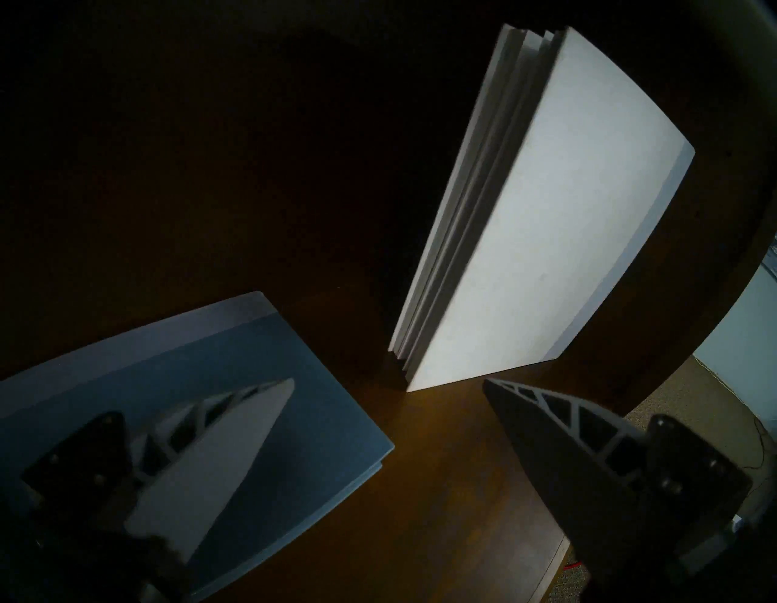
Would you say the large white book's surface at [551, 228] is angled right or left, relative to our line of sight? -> Right
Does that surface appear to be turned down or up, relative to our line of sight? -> Down
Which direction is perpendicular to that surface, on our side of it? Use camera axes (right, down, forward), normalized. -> [0.36, 0.65, -0.67]
